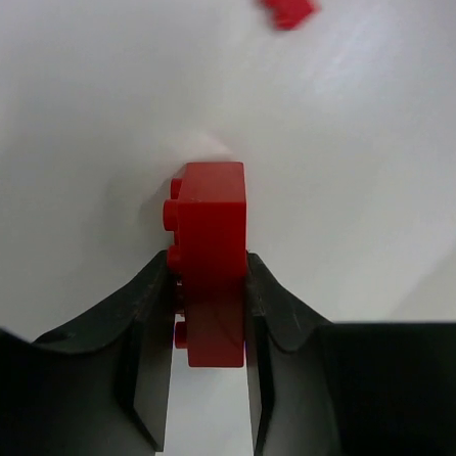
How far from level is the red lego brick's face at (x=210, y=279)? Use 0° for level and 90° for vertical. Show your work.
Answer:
Normal (right, down, forward): (0.01, 0.50, -0.87)
Up: (0.20, 0.48, -0.85)
Result: 11 degrees
